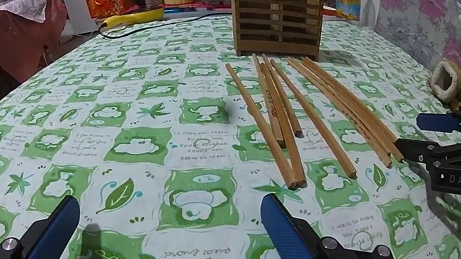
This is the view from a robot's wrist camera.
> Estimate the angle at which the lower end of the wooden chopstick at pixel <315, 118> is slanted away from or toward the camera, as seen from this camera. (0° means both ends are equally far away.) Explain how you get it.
Ends: lower <353, 179>; upper <270, 61>
Axis, upper to lower (right, down, forward): x=0.14, y=0.60, z=-0.79
Result: Toward the camera by 51 deg.
